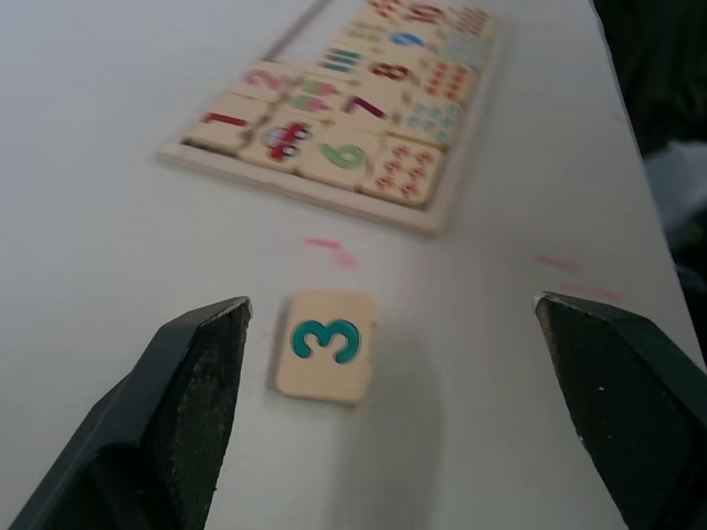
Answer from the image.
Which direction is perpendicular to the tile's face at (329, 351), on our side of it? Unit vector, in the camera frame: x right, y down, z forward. [0.03, -0.59, -0.80]
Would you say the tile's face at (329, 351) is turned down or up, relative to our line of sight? up
